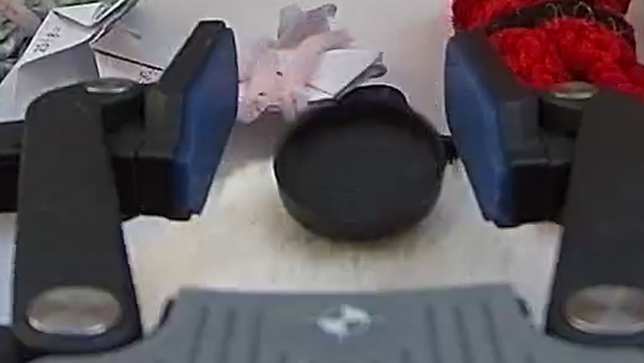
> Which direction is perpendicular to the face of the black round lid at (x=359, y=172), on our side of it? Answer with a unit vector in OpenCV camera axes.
x=-0.08, y=-0.47, z=-0.88
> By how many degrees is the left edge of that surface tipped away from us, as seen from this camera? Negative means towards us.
3
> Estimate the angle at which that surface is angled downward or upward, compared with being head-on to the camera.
up by 28 deg
